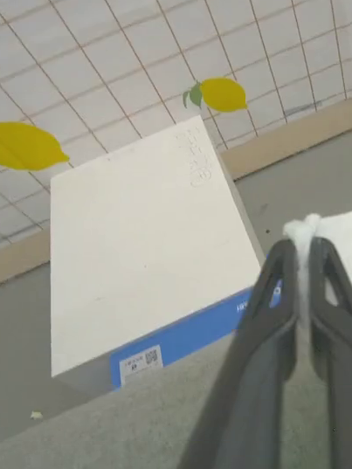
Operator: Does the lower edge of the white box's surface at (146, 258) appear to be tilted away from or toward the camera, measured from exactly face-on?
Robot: toward
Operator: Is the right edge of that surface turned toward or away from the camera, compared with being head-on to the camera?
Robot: toward
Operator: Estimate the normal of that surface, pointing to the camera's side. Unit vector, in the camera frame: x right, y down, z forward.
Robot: [-0.41, -0.55, -0.73]
